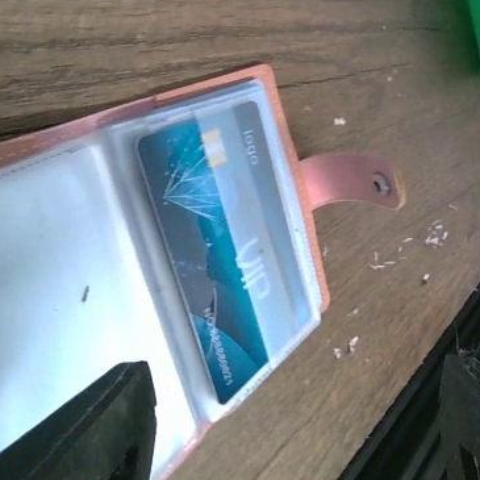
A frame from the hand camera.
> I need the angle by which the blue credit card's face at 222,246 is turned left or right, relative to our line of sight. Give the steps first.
Normal (right, down, forward): x=0.74, y=0.02, z=-0.67
Result: Right by 46°.
